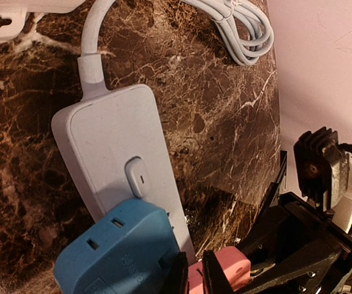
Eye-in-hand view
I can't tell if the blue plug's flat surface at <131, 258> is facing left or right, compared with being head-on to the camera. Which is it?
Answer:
Right
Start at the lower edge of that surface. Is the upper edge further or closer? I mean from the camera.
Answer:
Closer
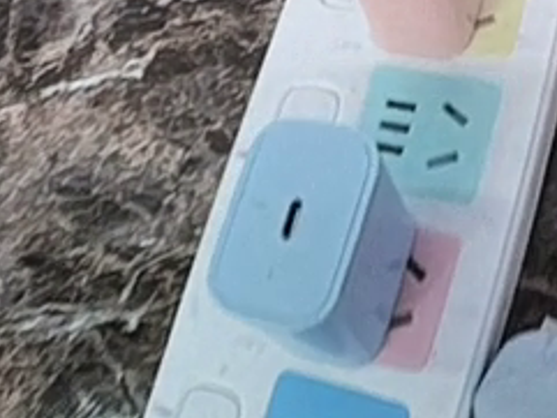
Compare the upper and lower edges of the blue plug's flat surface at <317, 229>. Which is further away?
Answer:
Upper
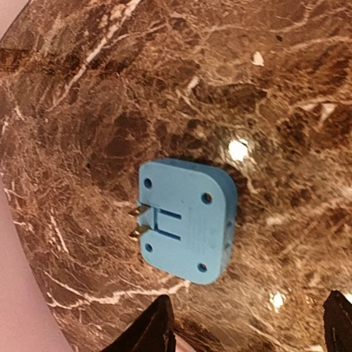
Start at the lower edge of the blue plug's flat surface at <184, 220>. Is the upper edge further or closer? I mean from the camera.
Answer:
Closer
